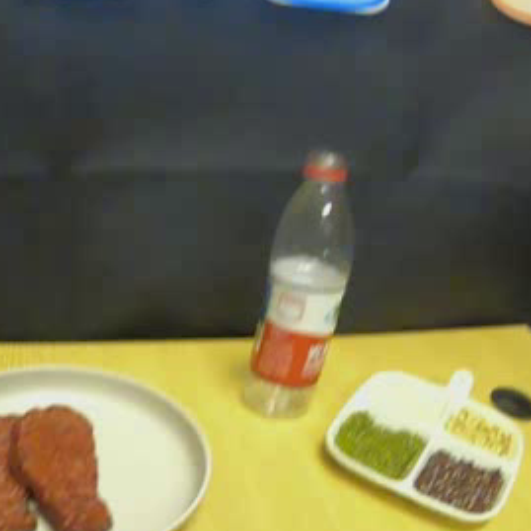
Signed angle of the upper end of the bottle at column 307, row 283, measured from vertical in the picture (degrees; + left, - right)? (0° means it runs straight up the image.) -10
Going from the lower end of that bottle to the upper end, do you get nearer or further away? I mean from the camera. Nearer.
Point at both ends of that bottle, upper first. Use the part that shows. column 324, row 149 and column 275, row 415
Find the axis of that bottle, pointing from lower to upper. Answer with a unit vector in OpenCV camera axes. x=0.15, y=-0.97, z=-0.19
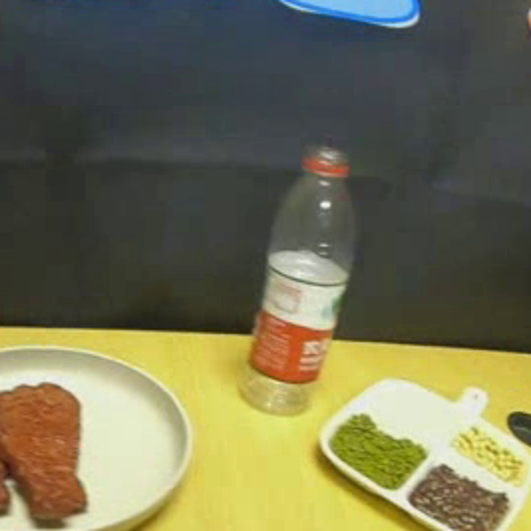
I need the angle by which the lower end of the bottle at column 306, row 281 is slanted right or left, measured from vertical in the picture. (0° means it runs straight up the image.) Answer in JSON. {"direction": "left", "degrees": 12}
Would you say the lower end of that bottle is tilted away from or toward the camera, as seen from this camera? Away.
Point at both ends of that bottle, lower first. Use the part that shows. column 273, row 413 and column 327, row 147
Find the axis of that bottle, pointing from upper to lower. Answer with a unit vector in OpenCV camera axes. x=-0.18, y=0.97, z=0.17
